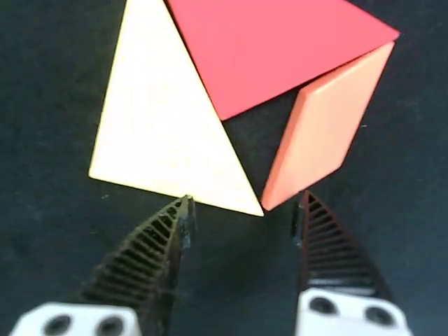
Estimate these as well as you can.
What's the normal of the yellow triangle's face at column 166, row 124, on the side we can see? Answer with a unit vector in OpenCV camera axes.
(0.21, 0.46, -0.86)

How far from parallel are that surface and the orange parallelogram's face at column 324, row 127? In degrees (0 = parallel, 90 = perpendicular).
6°

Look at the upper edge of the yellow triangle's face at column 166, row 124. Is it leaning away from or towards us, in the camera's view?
towards

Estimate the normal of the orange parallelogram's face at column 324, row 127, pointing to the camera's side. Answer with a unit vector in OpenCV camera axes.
(0.29, 0.49, -0.82)

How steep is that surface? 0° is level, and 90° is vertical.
5°

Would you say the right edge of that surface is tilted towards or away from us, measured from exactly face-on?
away

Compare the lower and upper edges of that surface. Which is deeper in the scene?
lower

